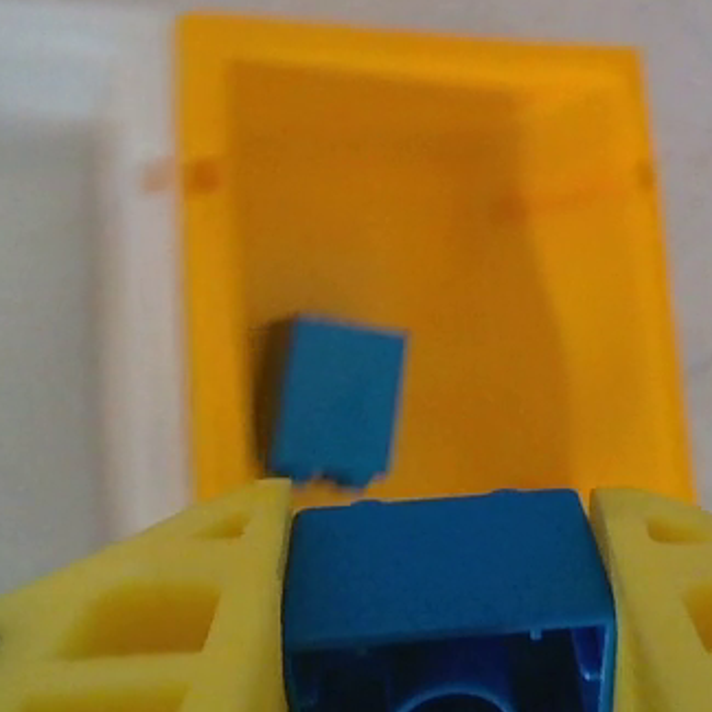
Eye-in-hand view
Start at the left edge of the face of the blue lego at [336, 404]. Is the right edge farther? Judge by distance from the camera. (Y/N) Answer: Y
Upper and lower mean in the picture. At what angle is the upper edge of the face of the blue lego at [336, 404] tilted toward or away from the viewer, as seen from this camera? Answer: 3 degrees toward the viewer
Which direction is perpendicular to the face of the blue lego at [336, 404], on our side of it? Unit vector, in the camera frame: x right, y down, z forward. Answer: x=0.35, y=0.01, z=-0.94
